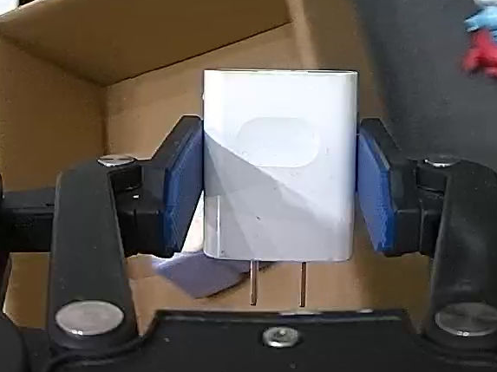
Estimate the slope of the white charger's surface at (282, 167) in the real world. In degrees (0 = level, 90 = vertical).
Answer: 26°
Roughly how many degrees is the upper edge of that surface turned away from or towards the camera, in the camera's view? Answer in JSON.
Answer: {"direction": "towards", "degrees": 10}
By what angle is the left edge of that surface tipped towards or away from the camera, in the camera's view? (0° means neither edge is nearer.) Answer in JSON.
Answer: {"direction": "away", "degrees": 3}
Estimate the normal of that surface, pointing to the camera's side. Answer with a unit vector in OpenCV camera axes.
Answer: [-0.11, 0.20, -0.97]
